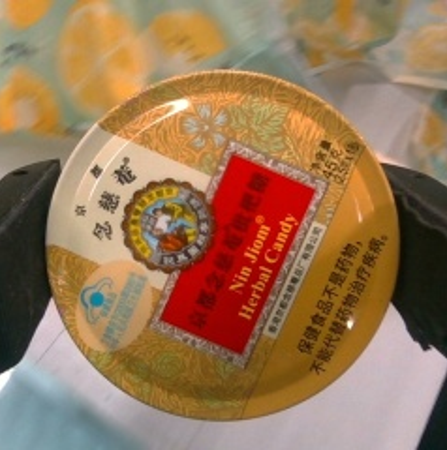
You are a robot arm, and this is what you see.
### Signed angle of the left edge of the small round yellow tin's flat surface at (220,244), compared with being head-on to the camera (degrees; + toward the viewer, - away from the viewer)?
2

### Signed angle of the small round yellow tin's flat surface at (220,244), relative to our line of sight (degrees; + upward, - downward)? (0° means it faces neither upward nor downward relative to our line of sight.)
-6

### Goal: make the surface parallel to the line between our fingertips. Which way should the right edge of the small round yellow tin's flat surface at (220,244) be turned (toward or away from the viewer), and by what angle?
Turn it away from the viewer by 3 degrees

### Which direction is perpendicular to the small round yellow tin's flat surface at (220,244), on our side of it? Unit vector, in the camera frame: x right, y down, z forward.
x=0.04, y=0.05, z=-1.00

